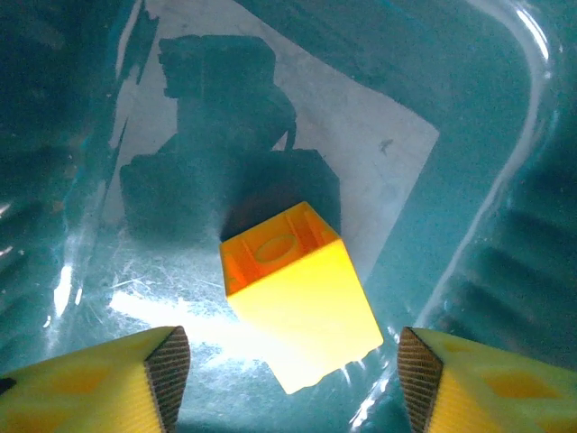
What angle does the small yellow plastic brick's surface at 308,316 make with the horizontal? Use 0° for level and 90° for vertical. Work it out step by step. Normal (right, down, forward): x=0.18, y=0.34, z=-0.92
Up: x=0.17, y=0.36, z=-0.92
Result: 2 deg
